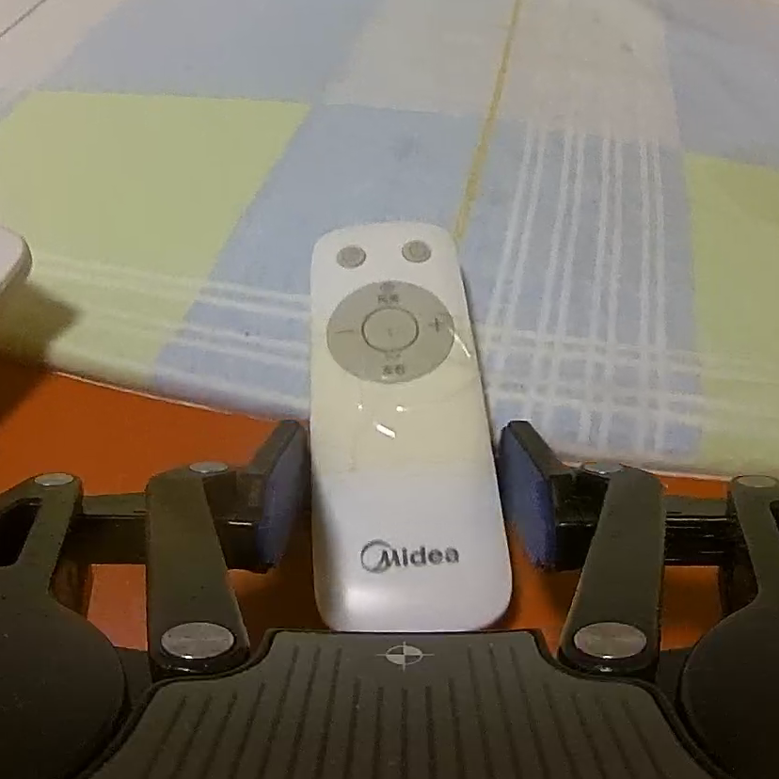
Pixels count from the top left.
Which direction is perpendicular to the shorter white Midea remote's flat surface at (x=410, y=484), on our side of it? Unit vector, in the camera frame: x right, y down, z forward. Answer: [-0.05, -0.59, -0.80]
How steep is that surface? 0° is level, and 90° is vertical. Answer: 3°
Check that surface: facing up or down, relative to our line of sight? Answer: Up
